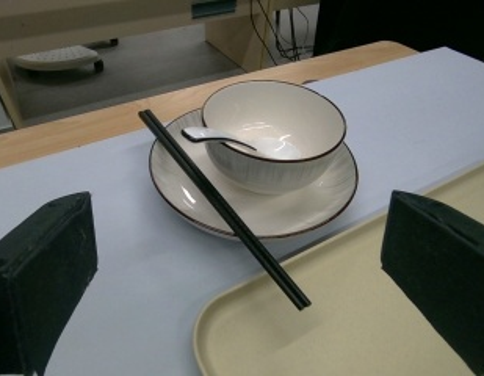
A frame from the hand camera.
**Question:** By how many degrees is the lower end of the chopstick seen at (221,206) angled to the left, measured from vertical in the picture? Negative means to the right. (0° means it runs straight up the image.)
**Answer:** -40

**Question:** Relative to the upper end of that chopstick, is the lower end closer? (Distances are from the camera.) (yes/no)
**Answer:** Yes

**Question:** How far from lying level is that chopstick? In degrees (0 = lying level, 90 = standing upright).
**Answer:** 3 degrees

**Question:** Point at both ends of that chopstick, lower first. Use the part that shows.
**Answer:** (305,307) and (142,110)

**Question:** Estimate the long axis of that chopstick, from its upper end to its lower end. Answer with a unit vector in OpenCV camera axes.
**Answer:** [0.58, 0.63, -0.52]

